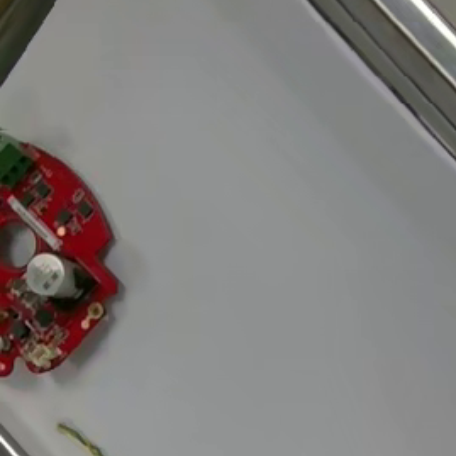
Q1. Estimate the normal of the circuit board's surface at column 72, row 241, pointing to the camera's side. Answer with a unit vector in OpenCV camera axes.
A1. x=-0.30, y=-0.23, z=-0.92

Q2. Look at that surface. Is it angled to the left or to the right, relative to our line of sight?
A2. left

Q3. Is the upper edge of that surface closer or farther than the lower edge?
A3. farther

